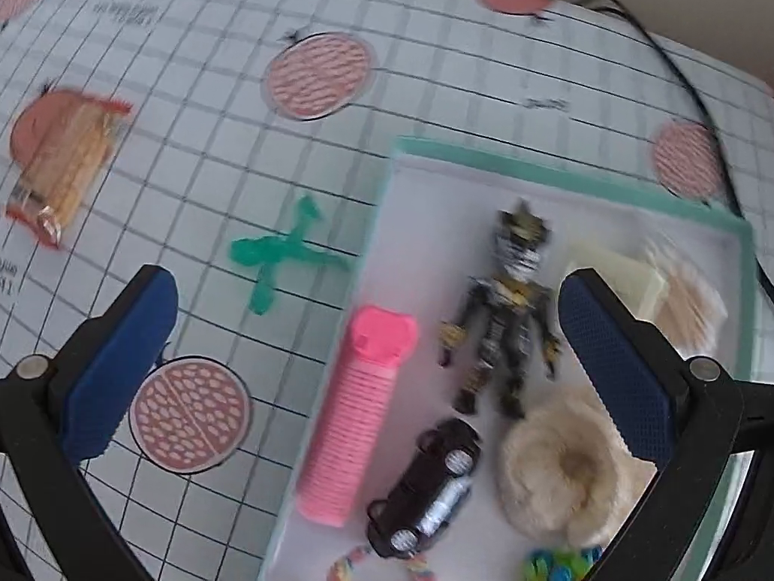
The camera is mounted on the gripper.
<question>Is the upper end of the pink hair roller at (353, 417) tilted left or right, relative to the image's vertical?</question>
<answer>right</answer>
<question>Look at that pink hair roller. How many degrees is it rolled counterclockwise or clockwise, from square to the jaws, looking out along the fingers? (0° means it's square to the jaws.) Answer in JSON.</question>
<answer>{"direction": "clockwise", "degrees": 22}</answer>
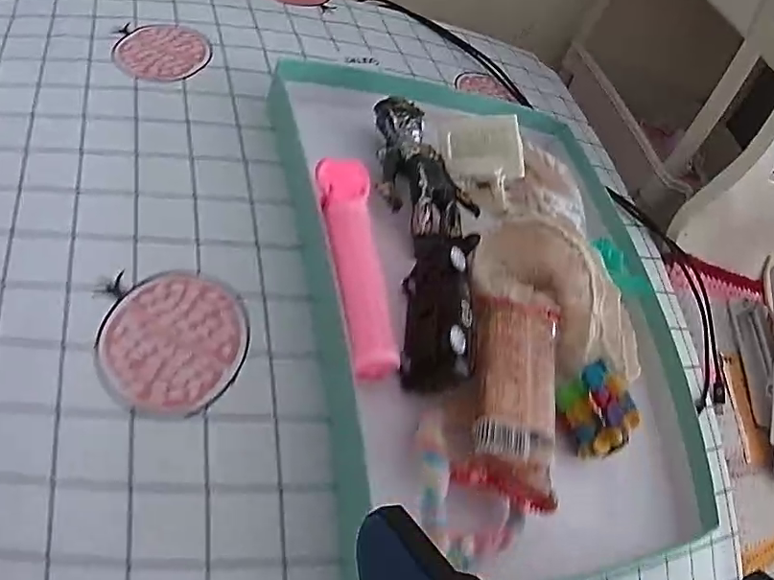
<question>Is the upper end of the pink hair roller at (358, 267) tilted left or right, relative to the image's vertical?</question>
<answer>left</answer>
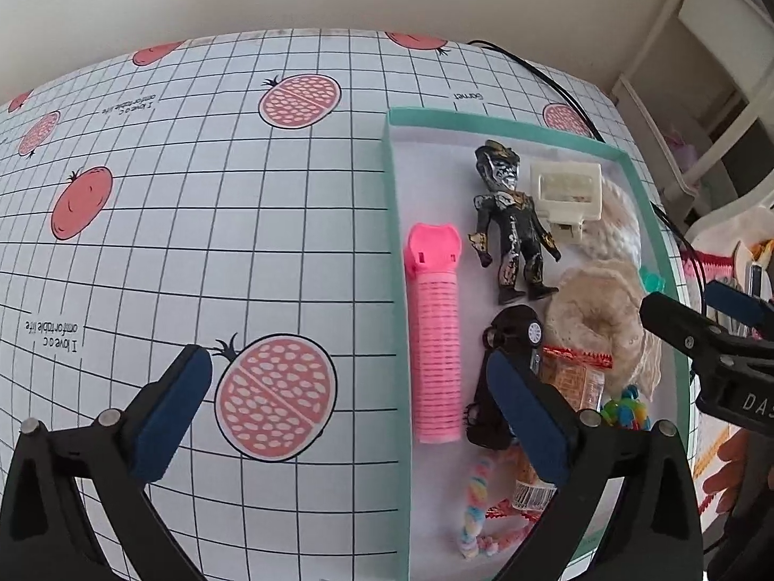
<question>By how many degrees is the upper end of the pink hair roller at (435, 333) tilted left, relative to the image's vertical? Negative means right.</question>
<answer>2</answer>
